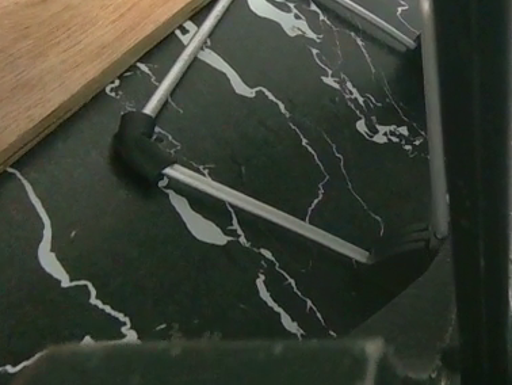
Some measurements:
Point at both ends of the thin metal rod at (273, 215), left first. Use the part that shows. (165, 167) and (371, 260)
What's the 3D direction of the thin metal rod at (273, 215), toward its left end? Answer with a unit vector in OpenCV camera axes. [-0.89, -0.44, -0.13]
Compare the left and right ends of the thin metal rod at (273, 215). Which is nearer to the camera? Left
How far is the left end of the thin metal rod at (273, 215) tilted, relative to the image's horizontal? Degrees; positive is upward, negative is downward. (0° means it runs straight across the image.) 24
